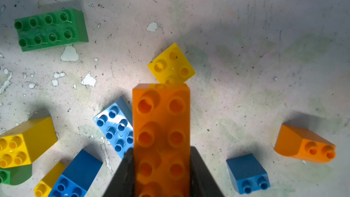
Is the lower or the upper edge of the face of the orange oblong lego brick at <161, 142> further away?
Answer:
lower
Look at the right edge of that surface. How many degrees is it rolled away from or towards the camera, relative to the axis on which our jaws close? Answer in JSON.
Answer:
{"direction": "towards", "degrees": 1}
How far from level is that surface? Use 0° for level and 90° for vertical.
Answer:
6°
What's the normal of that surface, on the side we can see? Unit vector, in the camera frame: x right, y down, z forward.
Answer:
(0.09, 0.21, -0.97)
